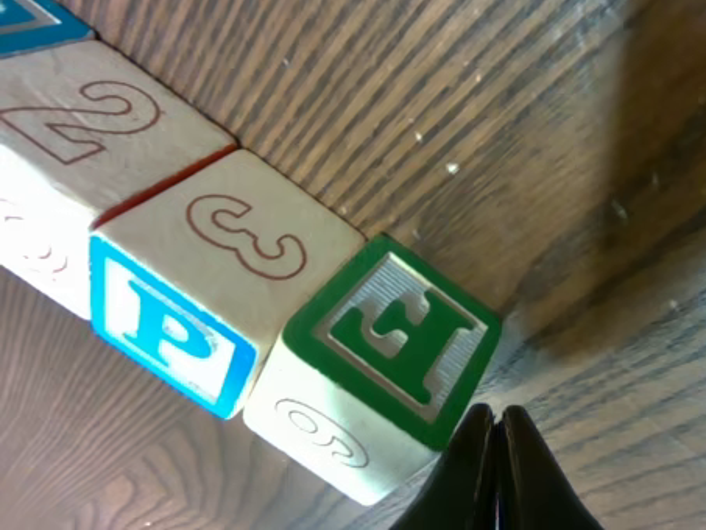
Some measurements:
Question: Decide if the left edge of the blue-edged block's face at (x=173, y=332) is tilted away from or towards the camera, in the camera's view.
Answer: Away.

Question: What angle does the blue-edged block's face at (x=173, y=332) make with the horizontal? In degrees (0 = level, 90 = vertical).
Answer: 3°.

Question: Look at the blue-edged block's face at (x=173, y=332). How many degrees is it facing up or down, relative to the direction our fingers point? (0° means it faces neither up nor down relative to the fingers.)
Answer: 7° down.

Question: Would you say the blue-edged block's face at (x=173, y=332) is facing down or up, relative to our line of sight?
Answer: Down.

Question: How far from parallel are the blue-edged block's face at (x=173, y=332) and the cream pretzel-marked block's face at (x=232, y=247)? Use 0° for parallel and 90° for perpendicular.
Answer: 78°.

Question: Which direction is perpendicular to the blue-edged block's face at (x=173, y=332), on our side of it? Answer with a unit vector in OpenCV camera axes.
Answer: x=-0.52, y=0.53, z=-0.67

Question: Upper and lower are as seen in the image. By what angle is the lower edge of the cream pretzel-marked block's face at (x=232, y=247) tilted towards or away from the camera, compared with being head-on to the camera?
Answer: 31° towards.

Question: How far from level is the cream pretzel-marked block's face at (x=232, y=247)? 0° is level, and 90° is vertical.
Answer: 80°.

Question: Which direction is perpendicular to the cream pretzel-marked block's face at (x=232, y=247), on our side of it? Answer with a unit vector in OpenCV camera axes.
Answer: x=0.20, y=-0.49, z=-0.85

